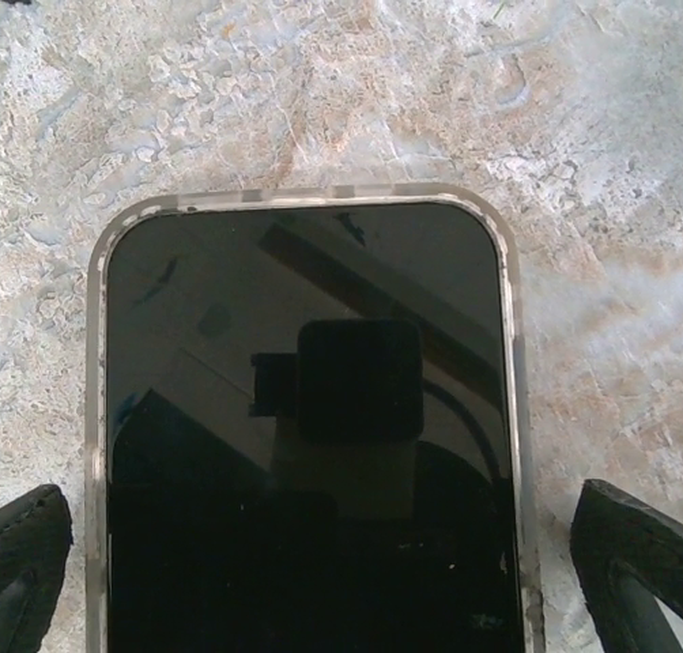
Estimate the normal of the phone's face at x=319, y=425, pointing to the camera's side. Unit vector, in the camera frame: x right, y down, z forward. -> x=0.01, y=-0.08, z=-1.00
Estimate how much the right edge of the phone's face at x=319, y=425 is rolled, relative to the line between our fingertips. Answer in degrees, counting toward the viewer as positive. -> 2
